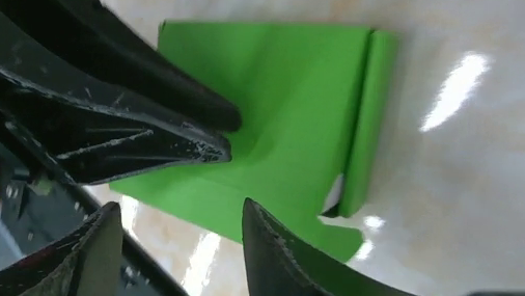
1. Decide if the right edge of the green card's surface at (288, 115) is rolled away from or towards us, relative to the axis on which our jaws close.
Towards us.
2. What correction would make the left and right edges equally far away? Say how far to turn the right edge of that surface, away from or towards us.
Turn it 26 degrees away from us.
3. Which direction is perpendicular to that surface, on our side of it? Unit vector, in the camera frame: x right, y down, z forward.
x=-0.50, y=0.01, z=-0.87
